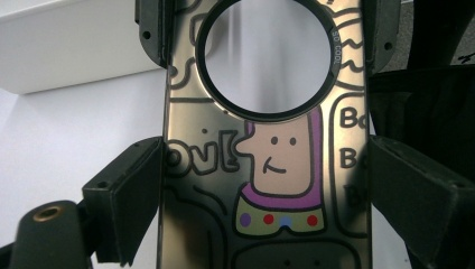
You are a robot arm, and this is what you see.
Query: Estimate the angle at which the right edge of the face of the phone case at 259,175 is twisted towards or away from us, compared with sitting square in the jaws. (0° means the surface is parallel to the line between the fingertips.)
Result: 2 degrees towards
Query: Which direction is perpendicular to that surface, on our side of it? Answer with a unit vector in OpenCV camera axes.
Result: x=-0.03, y=-0.08, z=-1.00
